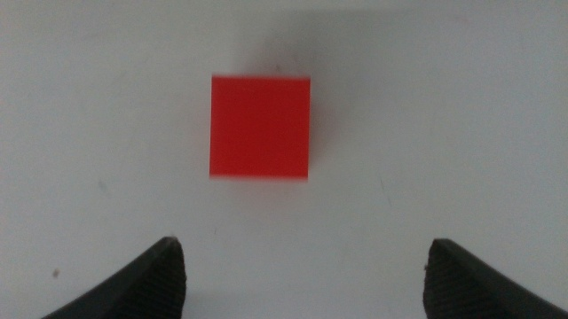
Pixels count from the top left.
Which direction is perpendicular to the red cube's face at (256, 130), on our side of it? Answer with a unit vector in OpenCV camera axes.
x=0.01, y=-0.03, z=-1.00
